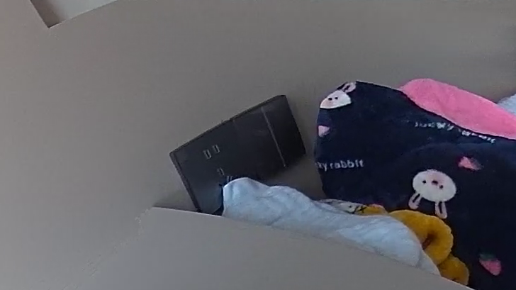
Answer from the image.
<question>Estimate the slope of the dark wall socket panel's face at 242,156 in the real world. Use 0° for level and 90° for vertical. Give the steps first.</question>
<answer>Normal (right, down, forward): [0.66, -0.01, -0.75]
Up: [-0.29, -0.90, -0.32]
Result: 87°</answer>
